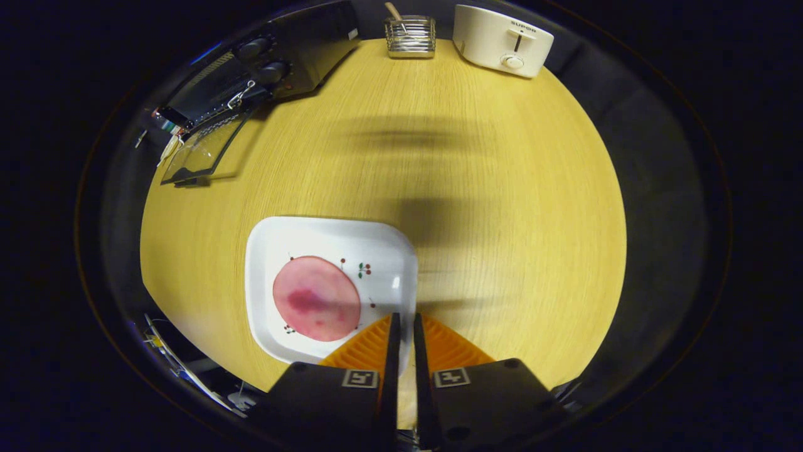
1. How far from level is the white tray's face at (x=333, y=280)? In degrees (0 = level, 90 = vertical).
2 degrees
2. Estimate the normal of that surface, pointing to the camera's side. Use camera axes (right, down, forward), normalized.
x=-0.06, y=-0.18, z=-0.98
